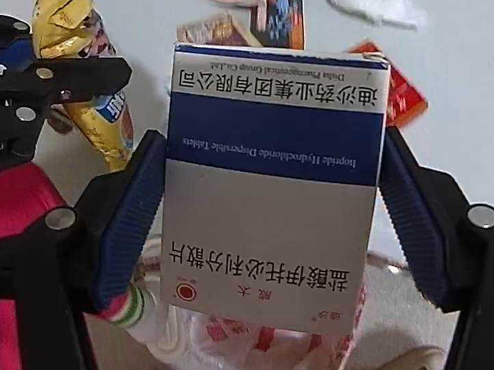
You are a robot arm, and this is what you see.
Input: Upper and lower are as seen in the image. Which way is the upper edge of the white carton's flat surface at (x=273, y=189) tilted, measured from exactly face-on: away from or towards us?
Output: towards us
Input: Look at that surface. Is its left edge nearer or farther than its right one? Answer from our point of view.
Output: farther
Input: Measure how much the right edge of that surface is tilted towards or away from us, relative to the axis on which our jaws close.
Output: 10 deg towards us
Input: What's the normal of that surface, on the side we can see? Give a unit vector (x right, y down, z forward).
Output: x=-0.24, y=0.23, z=-0.94
